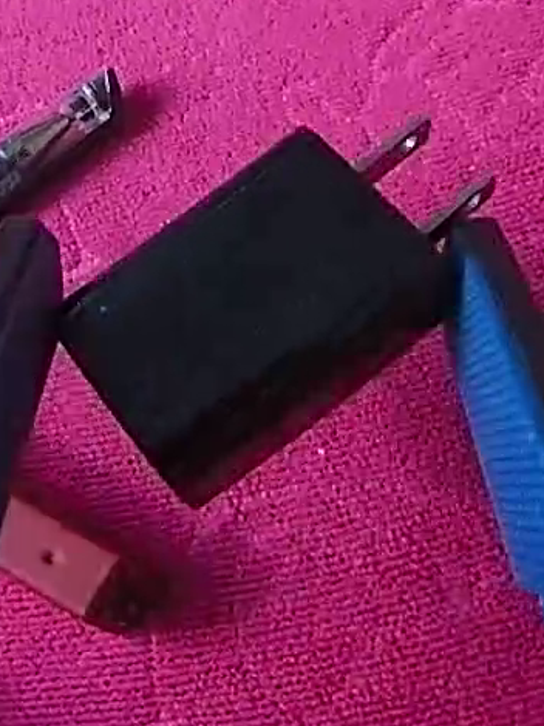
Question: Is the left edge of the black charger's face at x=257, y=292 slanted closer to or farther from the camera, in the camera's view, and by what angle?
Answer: 12 degrees farther.

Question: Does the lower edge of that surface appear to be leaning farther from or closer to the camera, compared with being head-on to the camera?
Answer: Closer.

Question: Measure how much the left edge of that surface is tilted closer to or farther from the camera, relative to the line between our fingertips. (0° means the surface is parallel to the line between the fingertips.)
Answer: 11 degrees farther.

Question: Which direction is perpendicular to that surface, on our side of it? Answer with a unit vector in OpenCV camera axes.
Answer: x=-0.17, y=-0.34, z=-0.93

